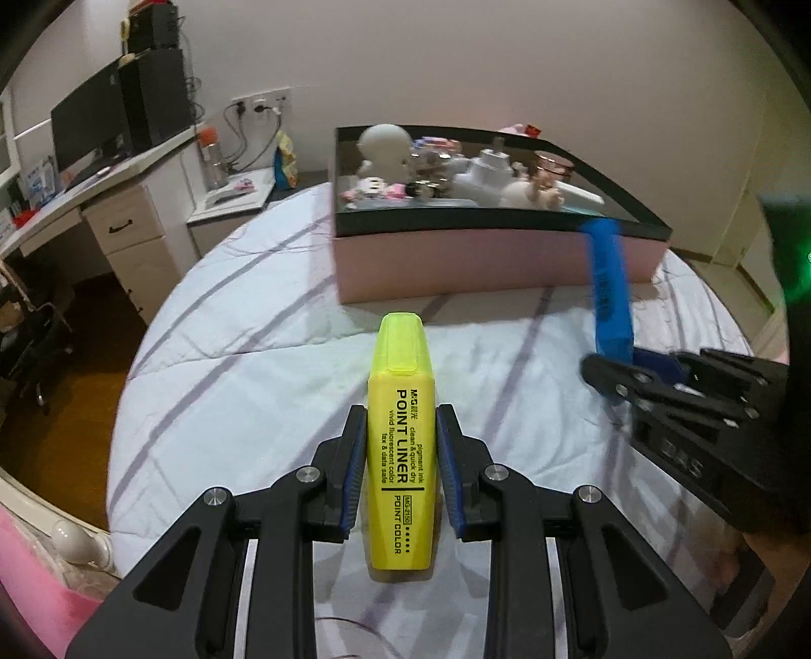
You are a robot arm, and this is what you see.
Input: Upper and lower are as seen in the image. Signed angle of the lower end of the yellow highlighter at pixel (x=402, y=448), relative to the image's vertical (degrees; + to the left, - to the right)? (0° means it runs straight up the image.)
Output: 0
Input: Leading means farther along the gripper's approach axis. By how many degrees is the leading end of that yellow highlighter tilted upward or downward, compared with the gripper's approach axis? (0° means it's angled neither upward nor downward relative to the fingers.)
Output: 46 degrees upward
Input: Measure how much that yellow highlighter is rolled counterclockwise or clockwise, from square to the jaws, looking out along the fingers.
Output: 1 degree clockwise
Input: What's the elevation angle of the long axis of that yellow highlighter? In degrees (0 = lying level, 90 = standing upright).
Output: 13 degrees
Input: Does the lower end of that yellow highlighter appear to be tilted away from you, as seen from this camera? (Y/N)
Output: N
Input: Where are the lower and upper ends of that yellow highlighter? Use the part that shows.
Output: (x=401, y=581) and (x=403, y=312)
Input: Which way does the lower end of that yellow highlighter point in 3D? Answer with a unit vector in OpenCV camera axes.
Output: x=0.00, y=0.87, z=-0.49
